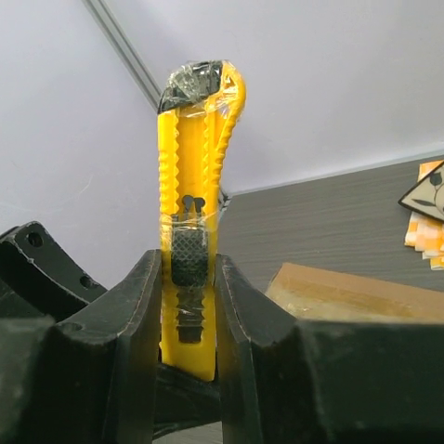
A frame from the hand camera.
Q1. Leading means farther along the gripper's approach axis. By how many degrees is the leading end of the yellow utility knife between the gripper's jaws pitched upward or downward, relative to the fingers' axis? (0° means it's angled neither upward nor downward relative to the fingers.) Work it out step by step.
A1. Ends: upper x=195, y=59; lower x=187, y=379
Axis, lower to upper (right, down, forward): (0.03, -0.99, -0.12)
Fingers: (-0.04, -0.77, 0.64)
Result: 47° upward

